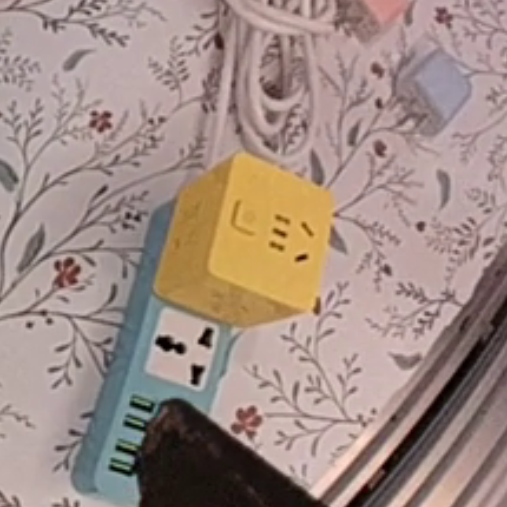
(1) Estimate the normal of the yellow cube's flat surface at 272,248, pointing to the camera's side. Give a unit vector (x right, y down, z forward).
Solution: x=0.49, y=-0.20, z=-0.85
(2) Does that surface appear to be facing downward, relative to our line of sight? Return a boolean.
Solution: False
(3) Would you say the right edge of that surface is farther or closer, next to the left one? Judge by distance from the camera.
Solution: Farther
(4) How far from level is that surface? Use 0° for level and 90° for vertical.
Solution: 3°
